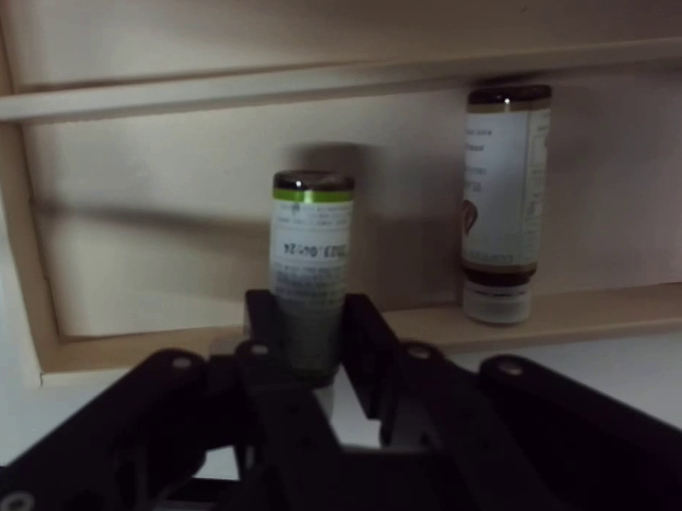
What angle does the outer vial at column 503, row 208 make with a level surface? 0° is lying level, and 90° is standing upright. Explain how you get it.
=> Ends: upper column 513, row 86; lower column 494, row 323
Axis, lower to upper (right, down, forward): [-0.01, -0.97, -0.26]
Up: [0.25, 0.29, -0.92]
Result: 2°
